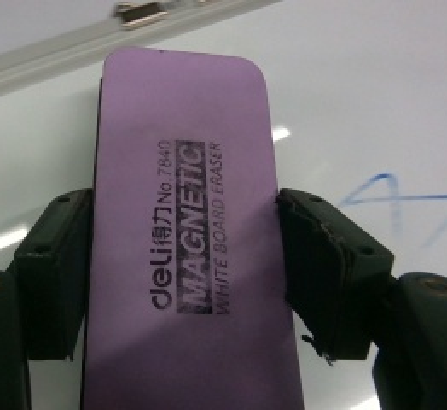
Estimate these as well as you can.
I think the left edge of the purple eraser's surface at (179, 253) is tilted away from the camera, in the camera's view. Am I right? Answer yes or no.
No
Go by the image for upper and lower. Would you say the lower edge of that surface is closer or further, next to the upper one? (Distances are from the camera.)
Closer
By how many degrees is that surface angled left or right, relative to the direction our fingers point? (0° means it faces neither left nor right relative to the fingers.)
Right by 8 degrees
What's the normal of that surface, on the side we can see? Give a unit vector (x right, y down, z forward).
x=0.29, y=-0.35, z=-0.89
